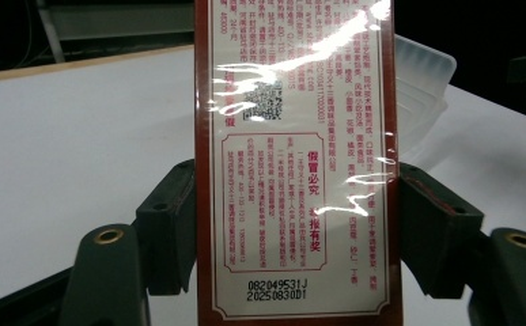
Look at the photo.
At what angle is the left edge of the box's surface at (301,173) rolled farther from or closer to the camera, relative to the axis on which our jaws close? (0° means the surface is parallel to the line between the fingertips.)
1 deg closer.
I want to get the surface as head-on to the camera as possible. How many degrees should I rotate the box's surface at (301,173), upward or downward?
Turn it 3 deg up.
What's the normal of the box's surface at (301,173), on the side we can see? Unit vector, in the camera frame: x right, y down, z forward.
x=0.01, y=0.01, z=-1.00
